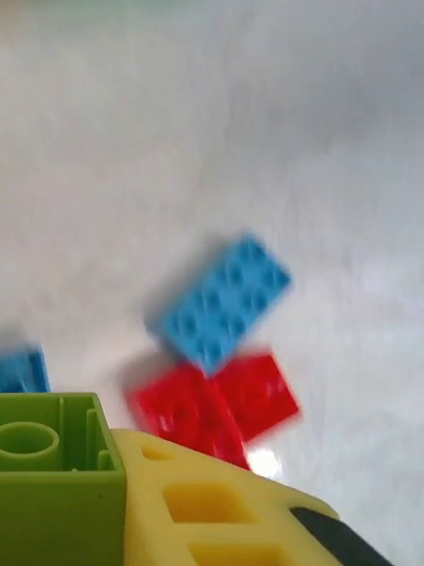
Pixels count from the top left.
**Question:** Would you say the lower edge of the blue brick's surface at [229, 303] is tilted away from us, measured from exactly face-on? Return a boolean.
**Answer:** false

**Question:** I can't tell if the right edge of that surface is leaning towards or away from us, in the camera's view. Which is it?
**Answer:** away from us

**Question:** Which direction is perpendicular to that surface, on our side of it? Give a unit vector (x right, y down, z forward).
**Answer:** [0.46, -0.18, -0.87]

